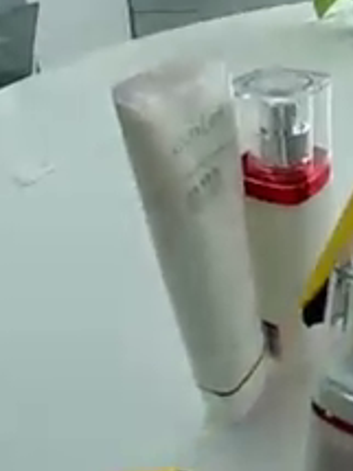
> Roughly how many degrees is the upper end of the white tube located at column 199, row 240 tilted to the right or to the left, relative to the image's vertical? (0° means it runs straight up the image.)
11° left
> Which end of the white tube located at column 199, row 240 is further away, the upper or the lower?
lower
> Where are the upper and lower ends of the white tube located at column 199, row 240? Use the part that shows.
column 169, row 64 and column 238, row 415
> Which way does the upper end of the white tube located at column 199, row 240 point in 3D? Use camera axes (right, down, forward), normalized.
(-0.19, -0.83, -0.52)
